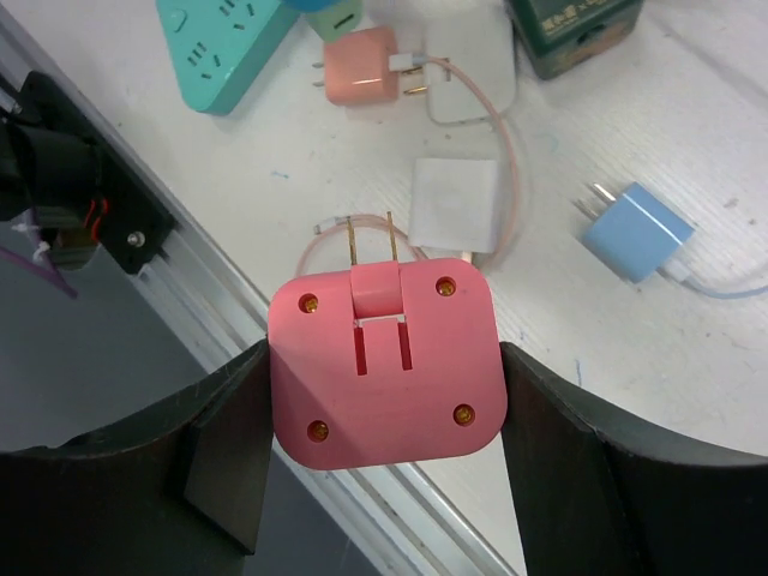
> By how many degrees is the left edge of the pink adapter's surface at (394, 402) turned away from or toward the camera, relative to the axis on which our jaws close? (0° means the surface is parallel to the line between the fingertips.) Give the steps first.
Normal (right, down, forward): (-0.05, -0.21, -0.98)
Line between the fingertips: (1.00, 0.00, -0.02)
Result: away by 2 deg
